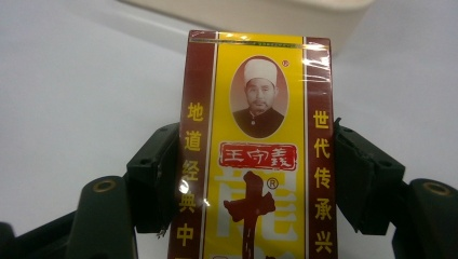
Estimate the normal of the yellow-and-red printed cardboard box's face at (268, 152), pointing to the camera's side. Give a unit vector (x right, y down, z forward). x=-0.02, y=-0.20, z=-0.98
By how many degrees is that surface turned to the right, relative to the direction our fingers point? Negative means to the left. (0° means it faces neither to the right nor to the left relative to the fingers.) -2
